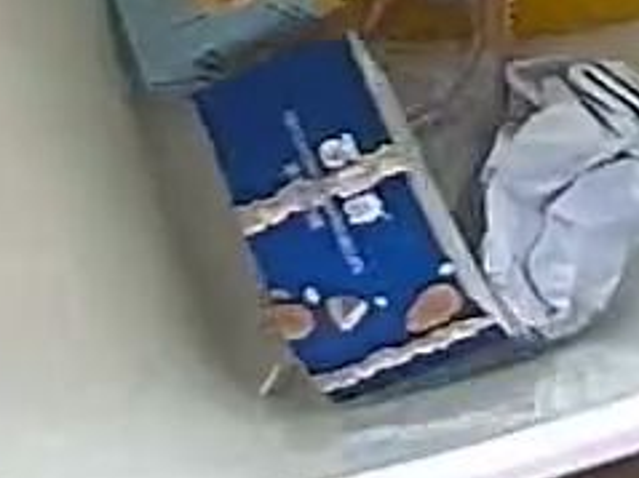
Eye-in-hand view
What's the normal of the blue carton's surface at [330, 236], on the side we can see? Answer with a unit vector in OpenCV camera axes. (-0.32, 0.42, -0.85)
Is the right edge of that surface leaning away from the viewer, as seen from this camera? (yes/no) No.
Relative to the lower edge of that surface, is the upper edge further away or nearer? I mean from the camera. Nearer.
